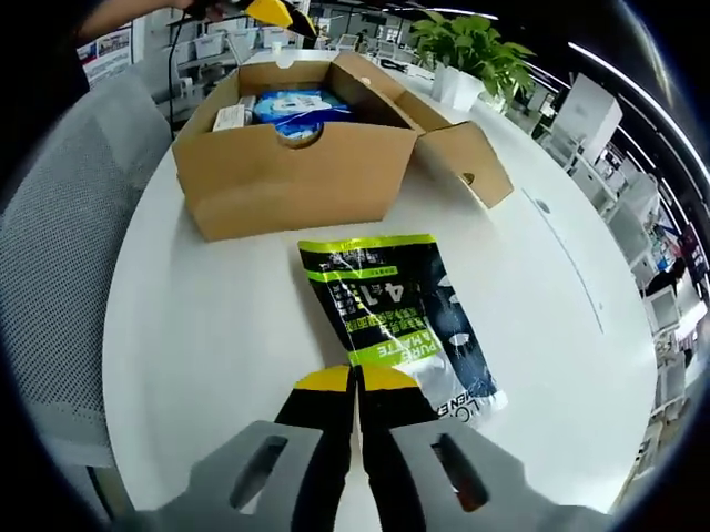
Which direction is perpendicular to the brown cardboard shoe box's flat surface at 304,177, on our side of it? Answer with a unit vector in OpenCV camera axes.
(0.26, 0.84, -0.47)
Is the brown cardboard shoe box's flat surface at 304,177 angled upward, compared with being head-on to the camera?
no
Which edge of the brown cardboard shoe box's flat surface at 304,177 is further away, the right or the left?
the right edge
